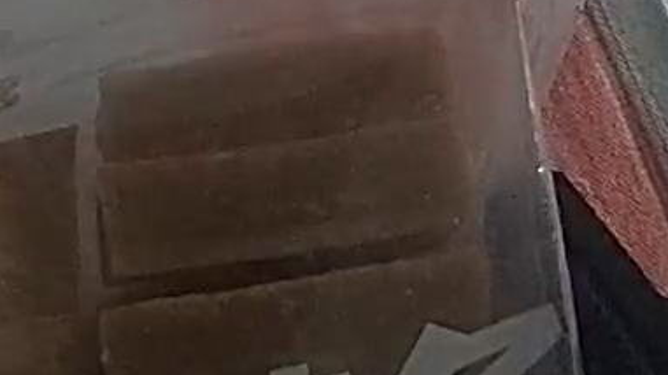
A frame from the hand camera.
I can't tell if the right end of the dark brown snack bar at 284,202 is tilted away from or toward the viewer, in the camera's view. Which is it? Away
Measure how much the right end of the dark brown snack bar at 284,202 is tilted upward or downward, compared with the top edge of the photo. 8° up
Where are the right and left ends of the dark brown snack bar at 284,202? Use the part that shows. 467,172 and 100,226
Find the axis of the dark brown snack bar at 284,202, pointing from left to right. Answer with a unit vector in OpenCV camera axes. x=0.97, y=-0.14, z=0.21
